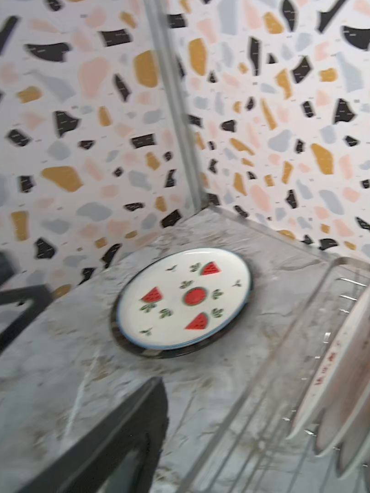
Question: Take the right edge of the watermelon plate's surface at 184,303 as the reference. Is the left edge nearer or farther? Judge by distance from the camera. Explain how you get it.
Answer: Normal (right, down, forward): [-0.24, -0.78, -0.58]
Result: Farther.

